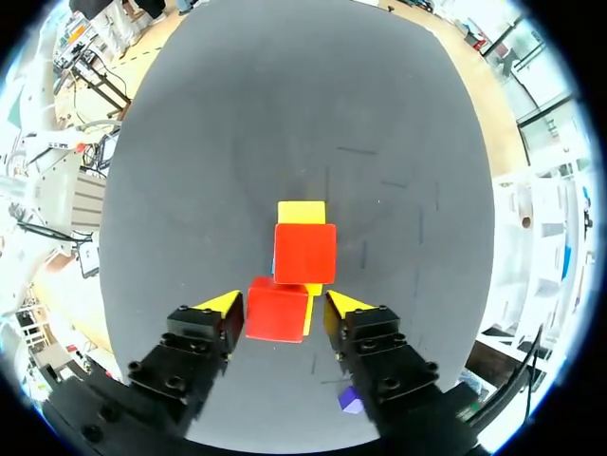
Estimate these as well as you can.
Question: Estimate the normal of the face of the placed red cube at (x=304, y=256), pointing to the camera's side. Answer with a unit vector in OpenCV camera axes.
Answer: [0.08, -0.02, -1.00]

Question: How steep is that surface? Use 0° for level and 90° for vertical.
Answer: 1 degree.

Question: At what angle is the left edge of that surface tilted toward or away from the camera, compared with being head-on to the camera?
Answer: 5 degrees toward.

